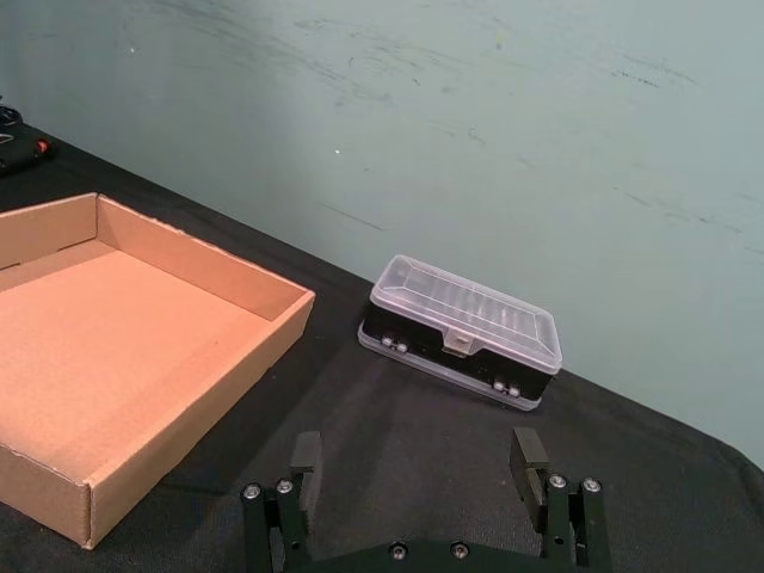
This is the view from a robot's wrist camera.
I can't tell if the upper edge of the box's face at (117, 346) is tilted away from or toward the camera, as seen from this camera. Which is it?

away

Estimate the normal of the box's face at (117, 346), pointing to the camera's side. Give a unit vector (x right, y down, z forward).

x=0.31, y=-0.84, z=-0.45

